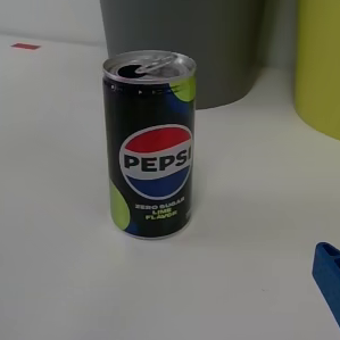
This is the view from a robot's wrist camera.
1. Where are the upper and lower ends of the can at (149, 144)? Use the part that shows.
(148, 52) and (151, 238)
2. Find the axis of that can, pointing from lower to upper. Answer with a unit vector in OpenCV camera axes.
(0.00, -0.86, -0.51)
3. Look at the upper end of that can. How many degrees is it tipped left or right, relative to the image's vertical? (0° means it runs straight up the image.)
1° left
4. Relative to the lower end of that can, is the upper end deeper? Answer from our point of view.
no
